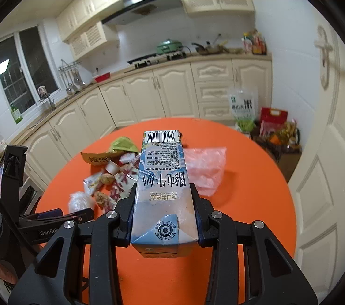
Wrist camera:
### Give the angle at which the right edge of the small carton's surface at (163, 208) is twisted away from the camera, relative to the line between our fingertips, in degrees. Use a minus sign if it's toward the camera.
-1

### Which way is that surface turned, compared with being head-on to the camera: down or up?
Up.

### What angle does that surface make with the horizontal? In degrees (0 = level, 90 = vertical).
13°.

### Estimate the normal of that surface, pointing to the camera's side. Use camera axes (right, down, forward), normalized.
[0.03, -0.77, -0.63]

